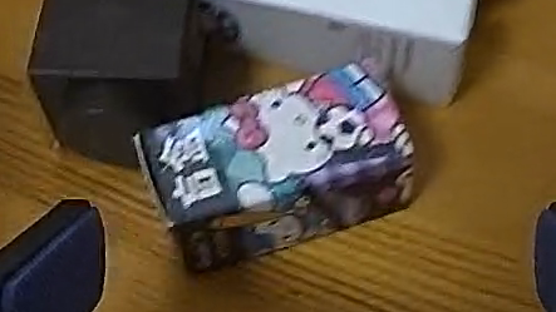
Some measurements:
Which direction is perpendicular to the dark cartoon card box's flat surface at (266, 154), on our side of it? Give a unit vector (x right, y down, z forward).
x=-0.03, y=-0.43, z=-0.90
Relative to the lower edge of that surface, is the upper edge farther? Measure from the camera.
Yes
